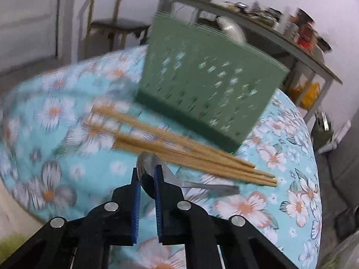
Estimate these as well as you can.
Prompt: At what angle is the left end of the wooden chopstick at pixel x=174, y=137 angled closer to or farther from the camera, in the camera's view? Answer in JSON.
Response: {"direction": "closer", "degrees": 4}

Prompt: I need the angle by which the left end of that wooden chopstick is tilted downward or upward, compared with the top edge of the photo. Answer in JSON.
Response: {"direction": "up", "degrees": 20}

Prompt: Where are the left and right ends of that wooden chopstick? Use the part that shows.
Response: x=92, y=108 and x=254, y=166

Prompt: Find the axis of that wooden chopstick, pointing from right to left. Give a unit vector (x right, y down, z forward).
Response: [-0.94, -0.34, -0.07]

